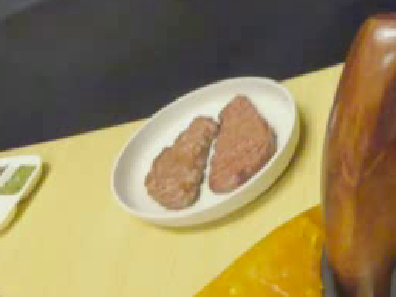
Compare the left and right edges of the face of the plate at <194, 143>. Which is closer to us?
right

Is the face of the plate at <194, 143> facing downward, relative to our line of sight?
no

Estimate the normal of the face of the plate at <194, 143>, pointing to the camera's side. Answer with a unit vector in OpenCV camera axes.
[-0.49, -0.67, -0.56]

